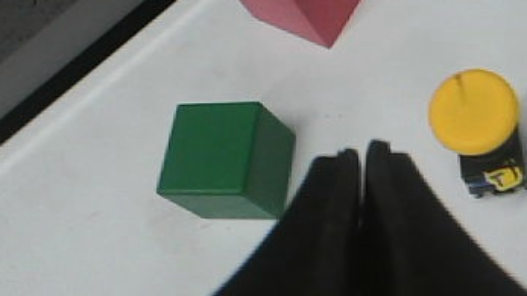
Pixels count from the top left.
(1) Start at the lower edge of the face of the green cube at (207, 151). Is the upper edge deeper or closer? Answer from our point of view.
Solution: Deeper
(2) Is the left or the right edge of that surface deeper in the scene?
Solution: Left
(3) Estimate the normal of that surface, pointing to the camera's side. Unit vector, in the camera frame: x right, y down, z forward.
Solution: x=-0.44, y=-0.32, z=-0.84
